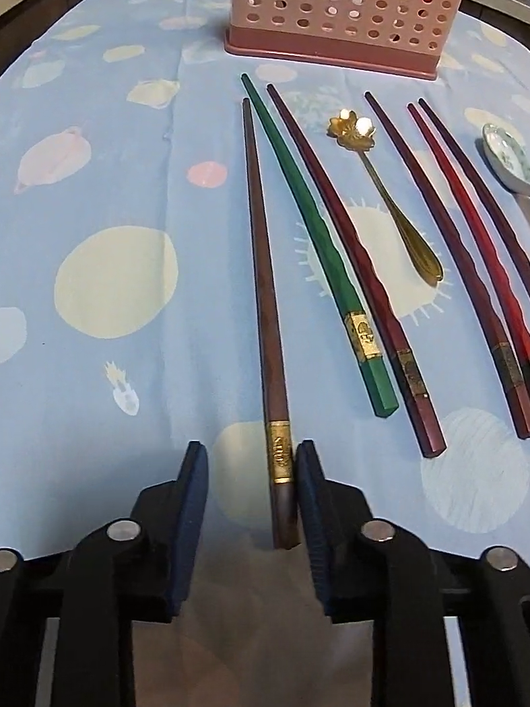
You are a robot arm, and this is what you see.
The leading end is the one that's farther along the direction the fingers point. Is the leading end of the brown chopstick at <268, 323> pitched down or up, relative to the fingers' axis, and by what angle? 47 deg up
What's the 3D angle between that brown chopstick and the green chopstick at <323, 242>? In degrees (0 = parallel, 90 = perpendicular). 9 deg
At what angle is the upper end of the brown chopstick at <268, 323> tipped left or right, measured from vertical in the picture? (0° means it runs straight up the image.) 5 deg left
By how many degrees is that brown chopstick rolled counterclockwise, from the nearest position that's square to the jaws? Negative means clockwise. 4
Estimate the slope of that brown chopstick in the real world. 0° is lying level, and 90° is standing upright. 0 deg
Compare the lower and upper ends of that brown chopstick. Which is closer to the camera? lower
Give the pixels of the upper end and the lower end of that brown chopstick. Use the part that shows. <245, 98> and <286, 549>
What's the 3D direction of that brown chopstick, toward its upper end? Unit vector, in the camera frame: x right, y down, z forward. (-0.07, -0.89, 0.45)
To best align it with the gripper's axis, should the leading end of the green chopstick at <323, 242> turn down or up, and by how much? turn it 47 deg down
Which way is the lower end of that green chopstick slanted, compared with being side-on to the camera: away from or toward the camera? toward
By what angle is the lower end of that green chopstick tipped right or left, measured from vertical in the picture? 23 deg right
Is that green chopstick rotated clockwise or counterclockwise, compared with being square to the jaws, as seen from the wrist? counterclockwise
